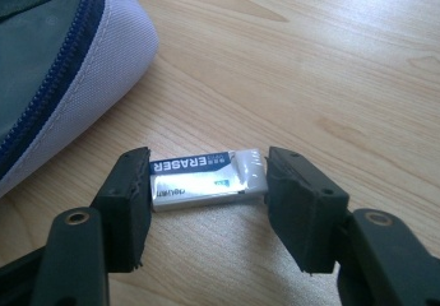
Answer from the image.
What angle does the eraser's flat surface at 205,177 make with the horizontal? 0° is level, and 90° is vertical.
2°
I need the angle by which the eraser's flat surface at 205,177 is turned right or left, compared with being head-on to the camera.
Right by 3°
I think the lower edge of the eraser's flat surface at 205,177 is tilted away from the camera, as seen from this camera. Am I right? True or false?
False
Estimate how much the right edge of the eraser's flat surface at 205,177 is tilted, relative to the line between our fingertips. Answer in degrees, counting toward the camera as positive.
1
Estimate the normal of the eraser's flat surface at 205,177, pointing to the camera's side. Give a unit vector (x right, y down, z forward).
[0.10, -0.37, -0.92]
